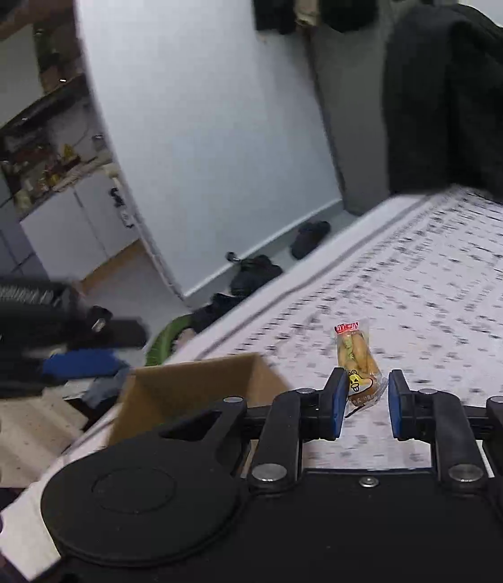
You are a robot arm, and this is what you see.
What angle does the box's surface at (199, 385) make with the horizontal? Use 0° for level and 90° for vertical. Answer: 81 degrees
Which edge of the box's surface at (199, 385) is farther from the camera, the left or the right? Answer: the left edge
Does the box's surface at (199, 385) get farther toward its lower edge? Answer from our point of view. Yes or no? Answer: yes
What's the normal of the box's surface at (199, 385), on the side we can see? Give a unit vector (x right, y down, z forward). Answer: (-0.29, 0.52, -0.80)
